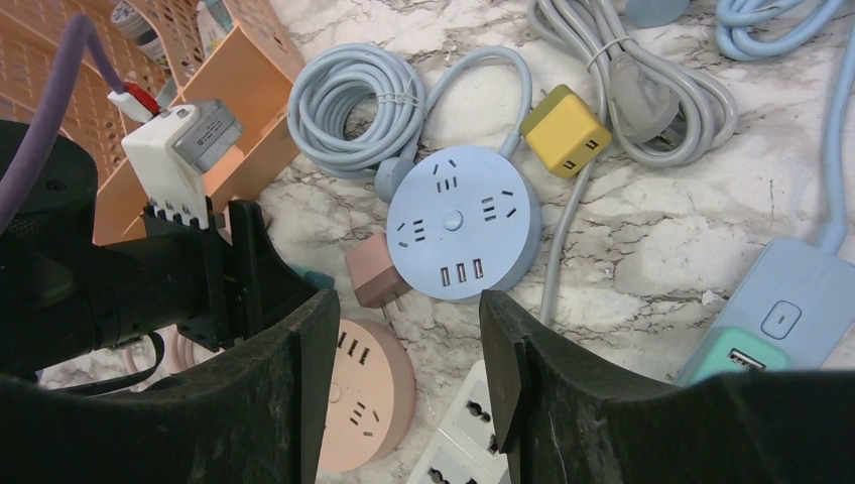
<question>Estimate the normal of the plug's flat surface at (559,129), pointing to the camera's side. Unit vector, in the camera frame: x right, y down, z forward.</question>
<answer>[-0.70, -0.13, -0.70]</answer>
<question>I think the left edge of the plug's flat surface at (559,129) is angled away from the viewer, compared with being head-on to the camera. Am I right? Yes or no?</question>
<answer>Yes</answer>
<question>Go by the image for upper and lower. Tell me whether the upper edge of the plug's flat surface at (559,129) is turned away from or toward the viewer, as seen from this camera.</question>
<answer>Away</answer>
